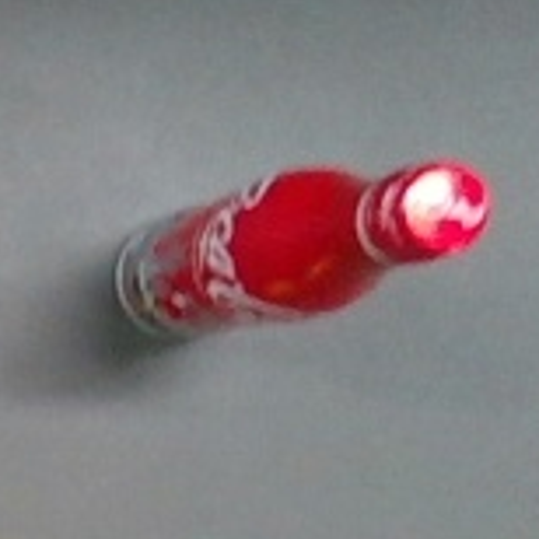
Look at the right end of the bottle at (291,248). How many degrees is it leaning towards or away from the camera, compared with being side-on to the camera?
towards by 53°
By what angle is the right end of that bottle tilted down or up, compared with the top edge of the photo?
up by 15°
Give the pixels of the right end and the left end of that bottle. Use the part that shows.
(488,194) and (118,296)
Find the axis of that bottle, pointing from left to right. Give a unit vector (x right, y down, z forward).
x=0.59, y=-0.14, z=-0.80
